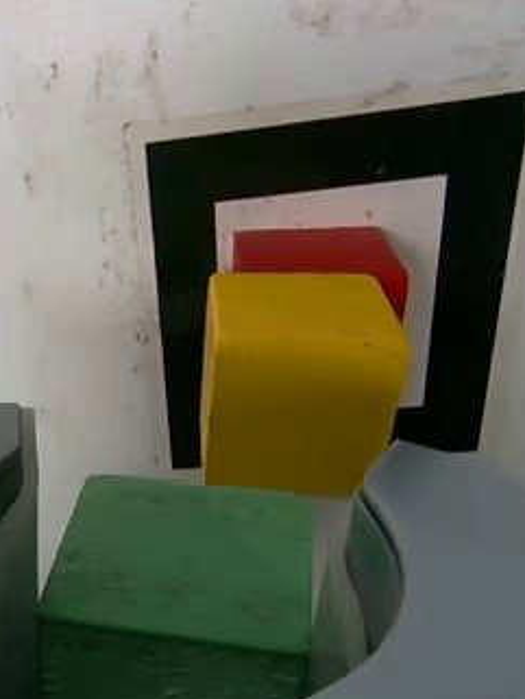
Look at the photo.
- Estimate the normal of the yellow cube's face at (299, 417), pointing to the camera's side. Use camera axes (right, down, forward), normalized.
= x=0.03, y=0.47, z=-0.88
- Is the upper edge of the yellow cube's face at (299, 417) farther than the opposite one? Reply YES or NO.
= NO
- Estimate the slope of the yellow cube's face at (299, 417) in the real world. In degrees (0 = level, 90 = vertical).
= 5°
